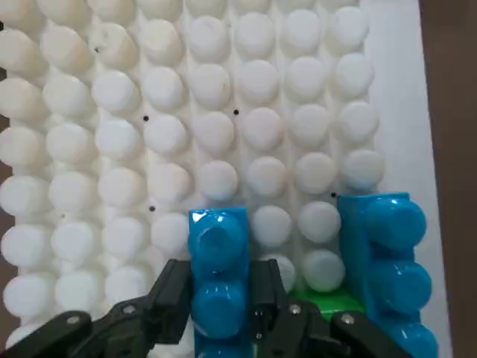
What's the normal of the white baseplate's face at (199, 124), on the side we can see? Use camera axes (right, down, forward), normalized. (0.01, -0.04, -1.00)
